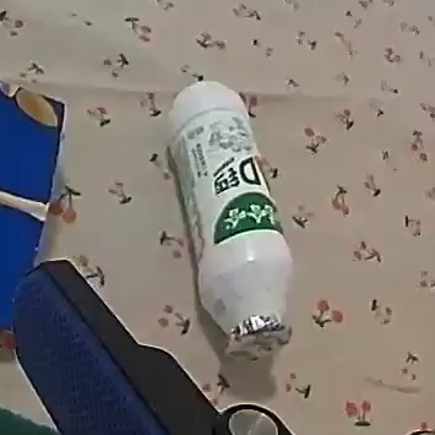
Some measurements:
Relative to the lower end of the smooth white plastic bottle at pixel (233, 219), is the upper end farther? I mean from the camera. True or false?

true

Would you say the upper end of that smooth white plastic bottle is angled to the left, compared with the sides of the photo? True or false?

true

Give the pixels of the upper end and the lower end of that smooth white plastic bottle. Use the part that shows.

(197, 82) and (257, 358)

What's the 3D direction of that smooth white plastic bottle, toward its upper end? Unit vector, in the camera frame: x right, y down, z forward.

x=-0.22, y=-0.84, z=0.50

